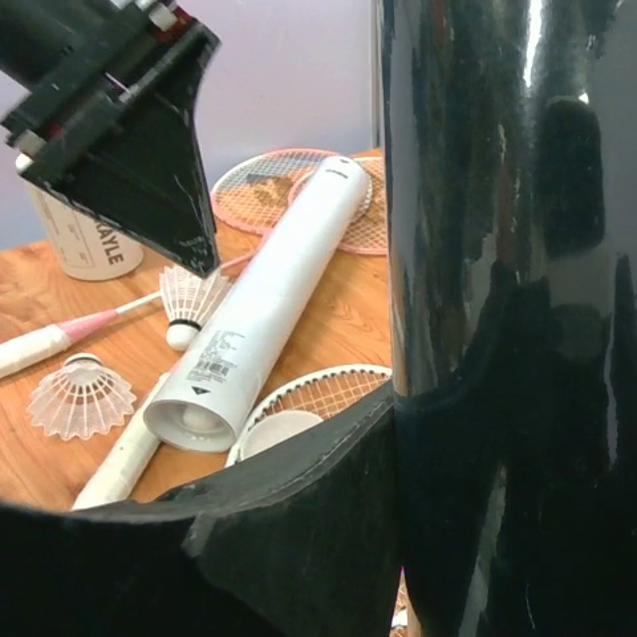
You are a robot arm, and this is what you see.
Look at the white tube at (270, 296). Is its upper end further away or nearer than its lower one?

Further away.

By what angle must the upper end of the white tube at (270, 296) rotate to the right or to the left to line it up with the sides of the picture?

Turn it 32 degrees left.

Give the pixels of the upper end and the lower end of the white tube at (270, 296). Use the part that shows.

(355, 161) and (177, 446)

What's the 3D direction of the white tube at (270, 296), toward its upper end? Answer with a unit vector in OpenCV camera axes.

x=0.31, y=-0.66, z=0.69

